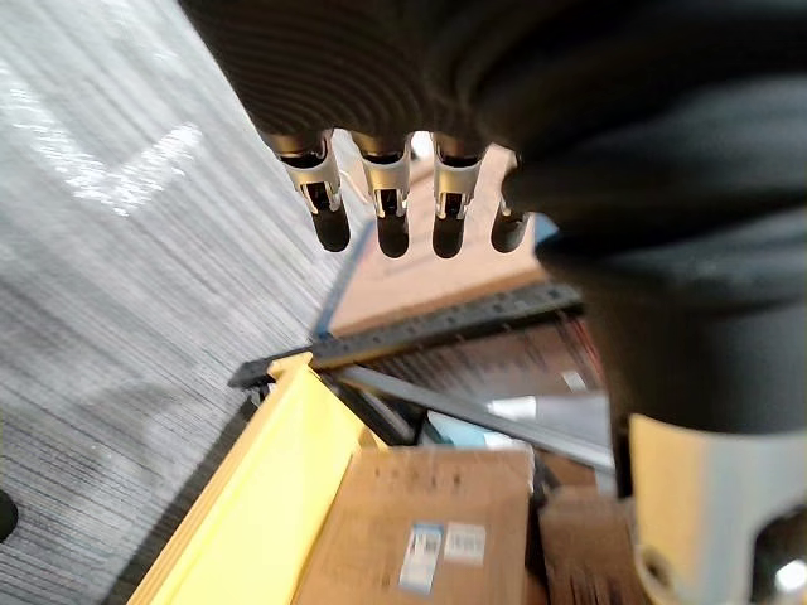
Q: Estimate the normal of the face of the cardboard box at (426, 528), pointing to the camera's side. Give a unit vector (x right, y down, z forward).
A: (-0.54, -0.70, -0.46)
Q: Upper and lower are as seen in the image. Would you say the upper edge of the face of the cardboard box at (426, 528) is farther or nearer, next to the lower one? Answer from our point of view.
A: Farther
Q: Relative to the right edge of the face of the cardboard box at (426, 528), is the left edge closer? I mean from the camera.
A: Nope
